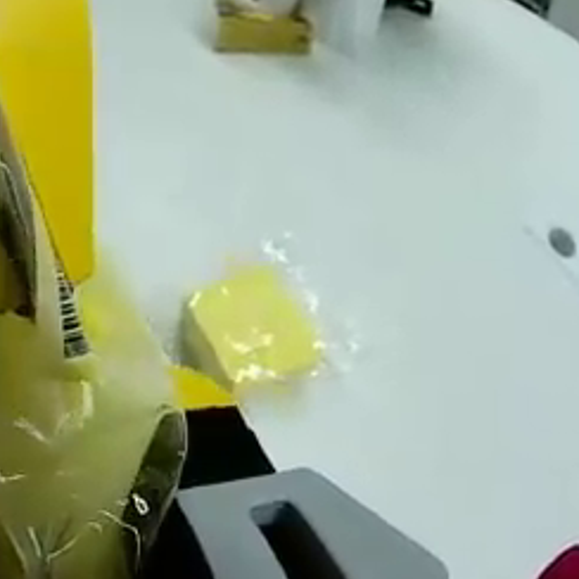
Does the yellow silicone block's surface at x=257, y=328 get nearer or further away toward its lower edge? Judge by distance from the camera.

Nearer.

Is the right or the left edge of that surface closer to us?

Left.

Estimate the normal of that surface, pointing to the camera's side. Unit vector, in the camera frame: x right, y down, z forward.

[0.21, -0.58, -0.79]

